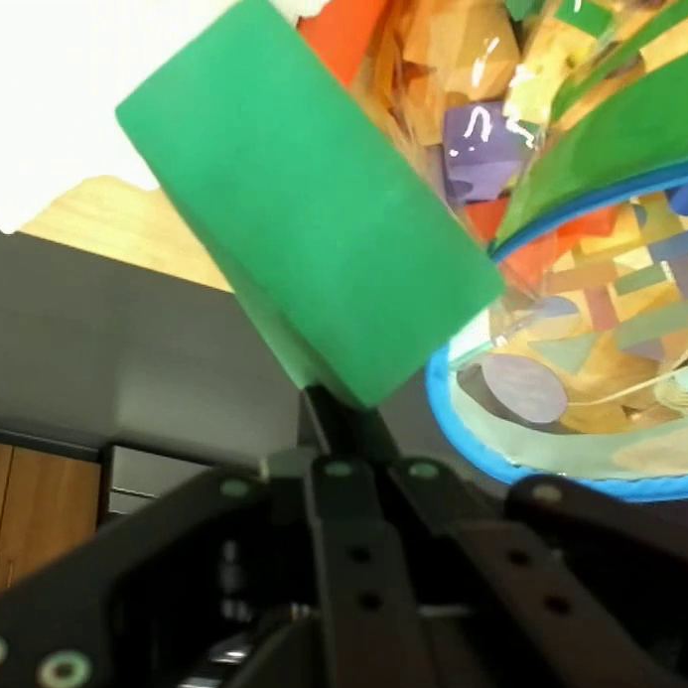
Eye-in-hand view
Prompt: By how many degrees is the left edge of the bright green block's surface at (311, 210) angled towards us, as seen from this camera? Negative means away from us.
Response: 5

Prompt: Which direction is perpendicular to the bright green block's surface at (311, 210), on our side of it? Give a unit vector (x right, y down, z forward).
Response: [0.13, 0.03, -0.99]

